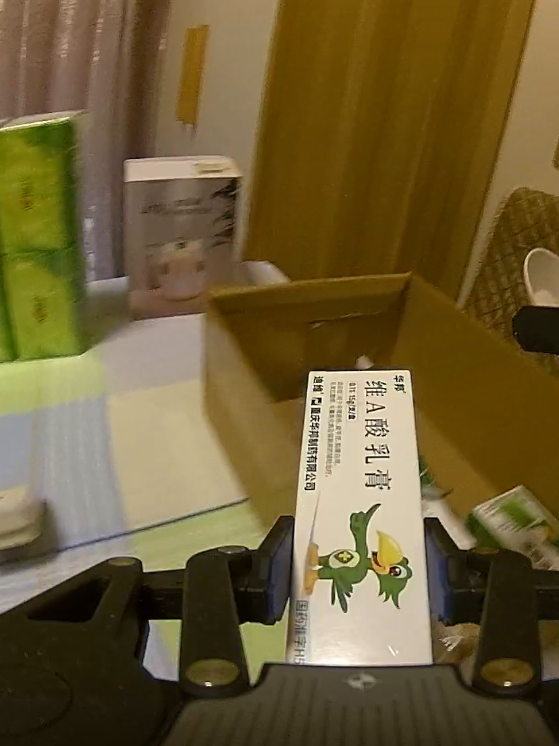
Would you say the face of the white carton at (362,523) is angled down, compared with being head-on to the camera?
No
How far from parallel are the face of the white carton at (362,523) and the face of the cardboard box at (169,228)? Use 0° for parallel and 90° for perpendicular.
84 degrees
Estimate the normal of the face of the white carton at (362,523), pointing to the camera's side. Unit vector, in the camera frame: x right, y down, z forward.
[-0.14, -0.71, -0.69]
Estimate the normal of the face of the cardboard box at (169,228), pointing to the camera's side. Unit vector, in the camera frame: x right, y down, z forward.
[0.28, 0.55, -0.79]
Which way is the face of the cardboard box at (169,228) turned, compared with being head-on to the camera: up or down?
Down
